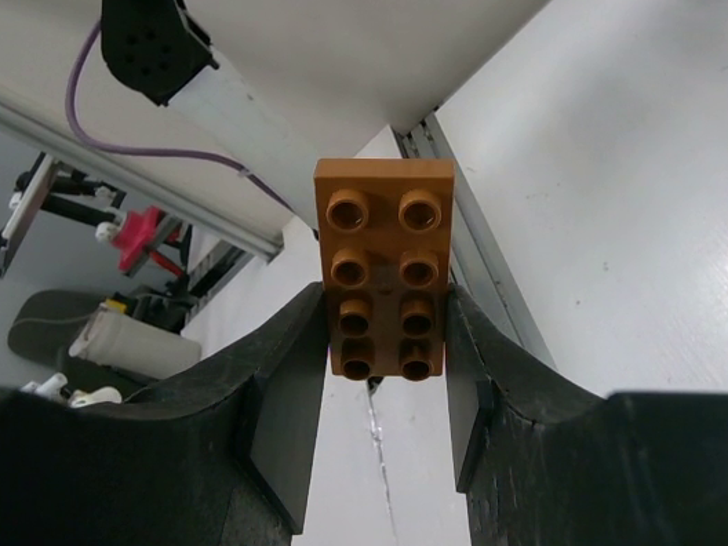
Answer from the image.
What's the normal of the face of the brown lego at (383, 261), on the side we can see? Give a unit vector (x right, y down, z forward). [-0.05, 0.60, -0.80]
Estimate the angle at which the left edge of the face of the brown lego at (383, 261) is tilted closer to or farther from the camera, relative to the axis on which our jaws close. 2 degrees closer
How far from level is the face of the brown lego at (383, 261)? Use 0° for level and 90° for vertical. 76 degrees
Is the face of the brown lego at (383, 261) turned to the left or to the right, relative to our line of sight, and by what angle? 1 degree left
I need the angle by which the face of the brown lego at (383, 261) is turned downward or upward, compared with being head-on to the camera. 35 degrees down
